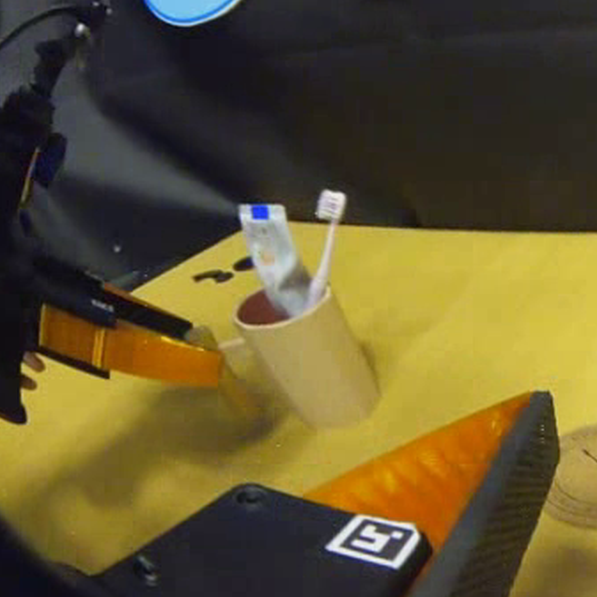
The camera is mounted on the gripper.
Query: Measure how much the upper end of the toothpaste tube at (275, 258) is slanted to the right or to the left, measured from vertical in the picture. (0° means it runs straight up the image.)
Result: to the left by 19 degrees
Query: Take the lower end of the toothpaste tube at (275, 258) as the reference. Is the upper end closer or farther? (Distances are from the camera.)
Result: closer
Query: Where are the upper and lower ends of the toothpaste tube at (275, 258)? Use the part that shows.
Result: (257, 201) and (297, 314)
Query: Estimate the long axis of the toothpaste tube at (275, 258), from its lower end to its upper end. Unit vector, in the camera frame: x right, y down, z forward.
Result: [-0.31, -0.89, -0.33]
